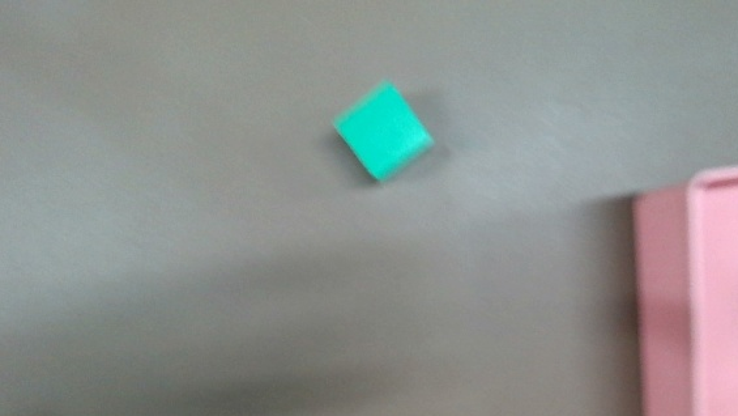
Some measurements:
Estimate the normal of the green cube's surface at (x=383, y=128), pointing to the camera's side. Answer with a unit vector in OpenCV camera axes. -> [-0.11, 0.05, -0.99]
